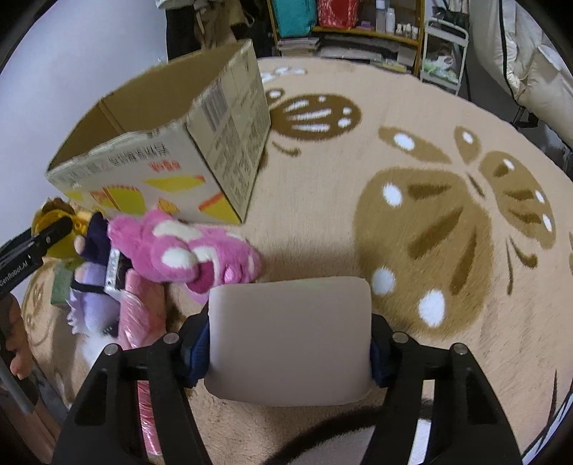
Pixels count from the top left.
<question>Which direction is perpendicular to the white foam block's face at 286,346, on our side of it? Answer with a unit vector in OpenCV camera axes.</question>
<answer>x=-0.10, y=-0.37, z=-0.92</answer>
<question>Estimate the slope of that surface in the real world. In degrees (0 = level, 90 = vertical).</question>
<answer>7°</answer>
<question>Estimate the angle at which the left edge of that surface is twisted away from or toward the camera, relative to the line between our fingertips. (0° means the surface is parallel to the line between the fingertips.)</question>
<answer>away from the camera by 6°</answer>
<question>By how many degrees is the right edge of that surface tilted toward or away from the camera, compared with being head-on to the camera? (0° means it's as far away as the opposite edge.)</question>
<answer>toward the camera by 6°</answer>
